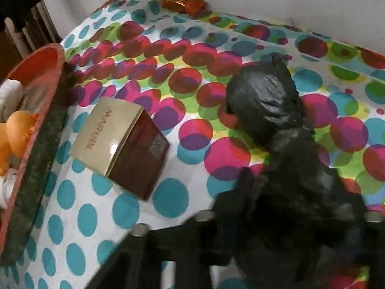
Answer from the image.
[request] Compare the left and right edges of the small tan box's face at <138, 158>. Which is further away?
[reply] Right
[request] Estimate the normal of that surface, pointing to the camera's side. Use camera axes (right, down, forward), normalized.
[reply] [0.85, 0.22, -0.47]
